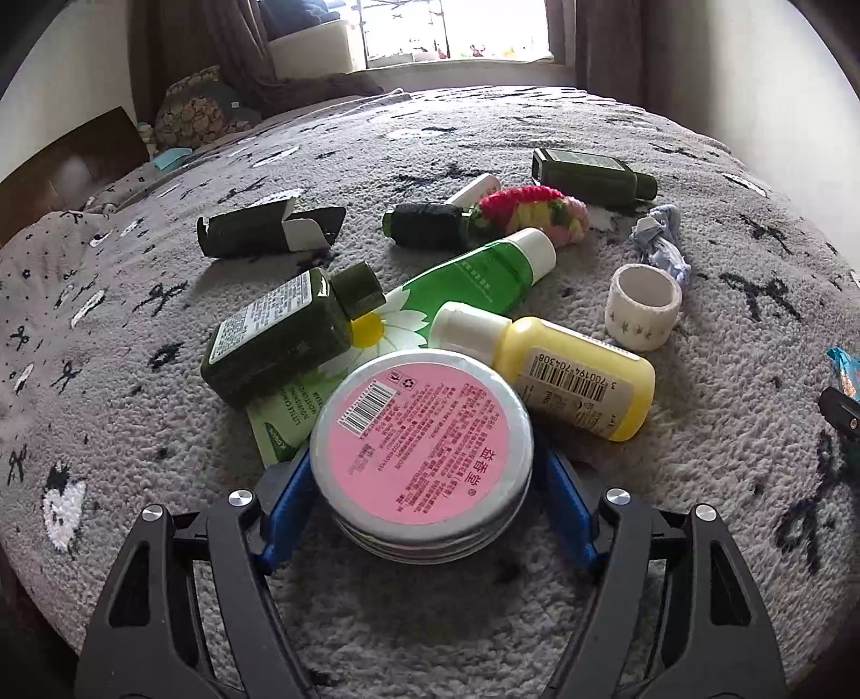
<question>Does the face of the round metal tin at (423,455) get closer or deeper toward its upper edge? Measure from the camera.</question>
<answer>deeper</answer>
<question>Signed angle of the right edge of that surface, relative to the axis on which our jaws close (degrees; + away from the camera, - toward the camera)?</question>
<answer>-2</answer>
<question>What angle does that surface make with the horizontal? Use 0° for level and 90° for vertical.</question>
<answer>7 degrees</answer>
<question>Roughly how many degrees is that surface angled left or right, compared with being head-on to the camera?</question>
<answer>3 degrees left</answer>
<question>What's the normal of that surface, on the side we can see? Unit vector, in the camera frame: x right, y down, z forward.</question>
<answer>[-0.03, -0.58, -0.81]</answer>
